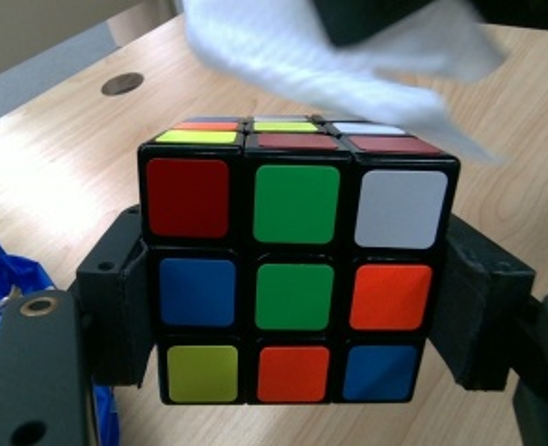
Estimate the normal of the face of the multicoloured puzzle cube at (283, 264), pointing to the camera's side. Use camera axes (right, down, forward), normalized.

x=0.07, y=0.27, z=-0.96

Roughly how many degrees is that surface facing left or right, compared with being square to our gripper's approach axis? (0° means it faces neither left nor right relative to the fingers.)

0 deg

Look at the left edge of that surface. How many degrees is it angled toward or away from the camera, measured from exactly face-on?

Toward the camera by 6 deg

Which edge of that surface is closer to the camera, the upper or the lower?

The upper edge

